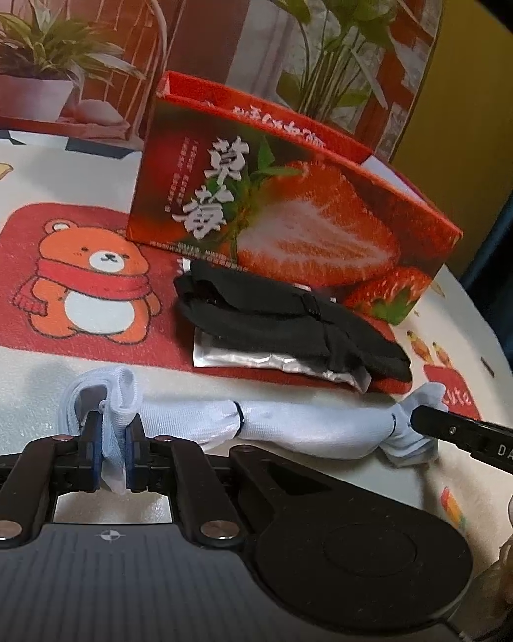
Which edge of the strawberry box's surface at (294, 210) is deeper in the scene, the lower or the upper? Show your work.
Normal (right, down, forward): x=0.10, y=0.68, z=-0.73
Result: lower
